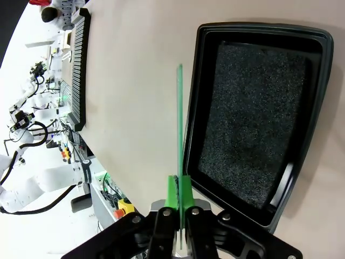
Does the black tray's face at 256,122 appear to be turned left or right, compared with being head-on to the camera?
Left
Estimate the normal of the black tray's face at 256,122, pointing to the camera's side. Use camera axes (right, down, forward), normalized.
(-0.79, 0.10, -0.61)
